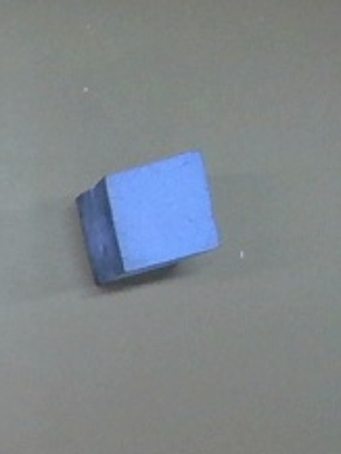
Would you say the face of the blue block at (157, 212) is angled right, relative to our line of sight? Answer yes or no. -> yes
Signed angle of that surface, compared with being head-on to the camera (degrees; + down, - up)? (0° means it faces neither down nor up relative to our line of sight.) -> -9
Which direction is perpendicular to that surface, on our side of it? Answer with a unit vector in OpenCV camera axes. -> (0.35, -0.12, -0.93)
